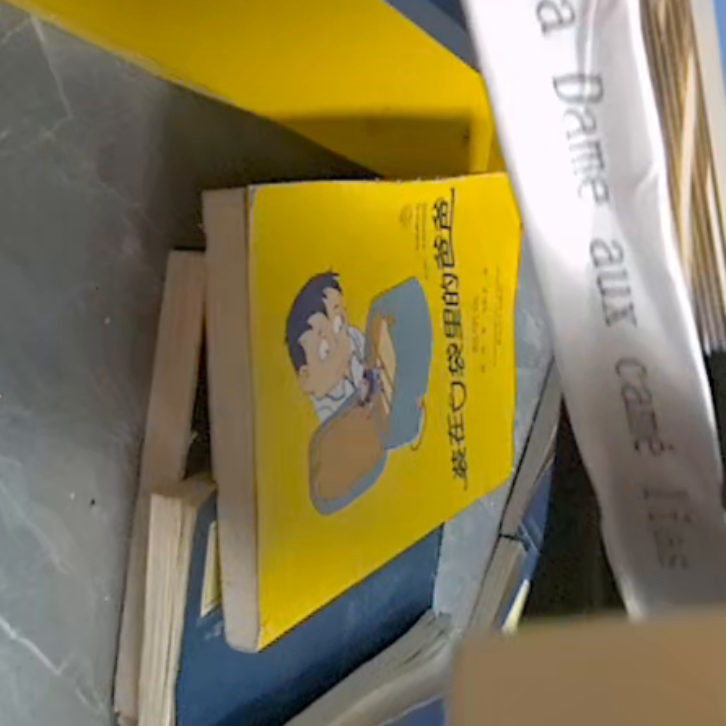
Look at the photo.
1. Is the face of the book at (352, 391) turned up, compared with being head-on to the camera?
no
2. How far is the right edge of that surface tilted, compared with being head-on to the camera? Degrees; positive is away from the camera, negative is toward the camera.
58
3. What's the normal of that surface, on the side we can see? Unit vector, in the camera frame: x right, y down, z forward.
(0.85, 0.07, -0.52)
